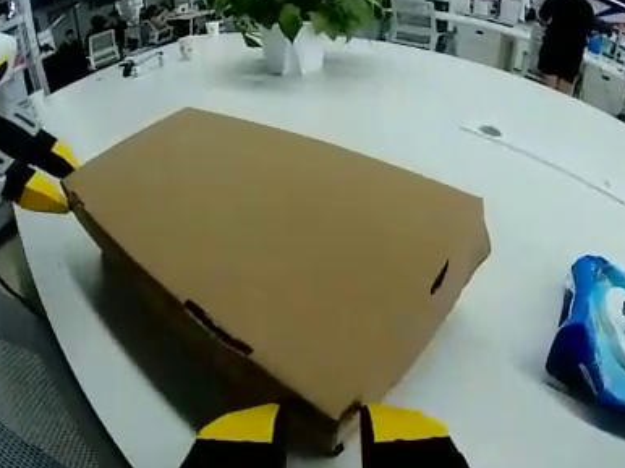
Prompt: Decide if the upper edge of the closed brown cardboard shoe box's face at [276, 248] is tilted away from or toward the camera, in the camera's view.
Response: Away from the camera

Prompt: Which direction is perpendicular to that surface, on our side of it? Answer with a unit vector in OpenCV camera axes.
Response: [-0.01, -0.75, -0.67]

